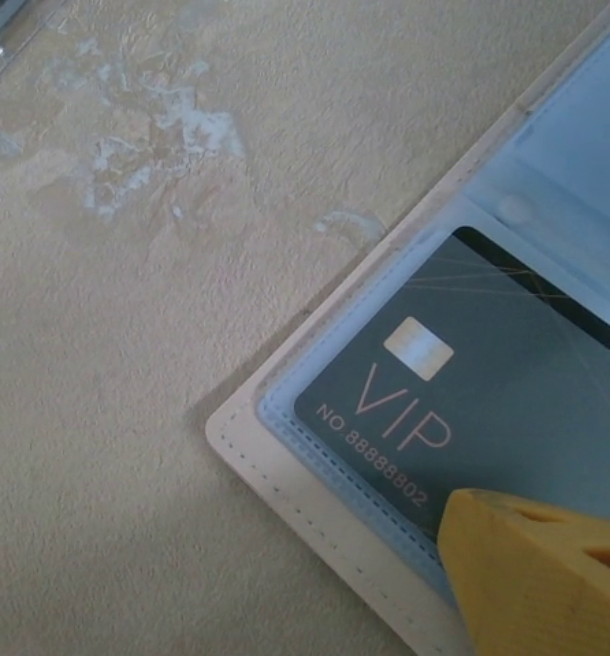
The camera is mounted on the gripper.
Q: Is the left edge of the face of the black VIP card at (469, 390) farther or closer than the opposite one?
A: closer
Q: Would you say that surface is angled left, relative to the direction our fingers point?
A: yes
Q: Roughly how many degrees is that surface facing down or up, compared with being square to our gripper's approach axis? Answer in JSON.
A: {"direction": "up", "degrees": 39}
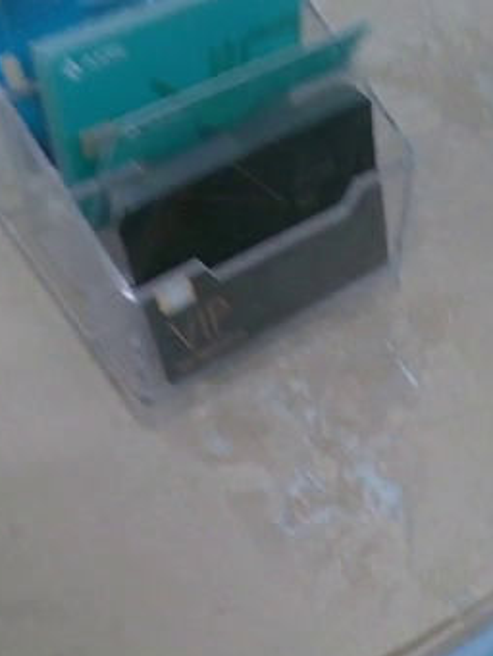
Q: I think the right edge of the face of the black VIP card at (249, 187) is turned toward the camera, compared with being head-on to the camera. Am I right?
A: no
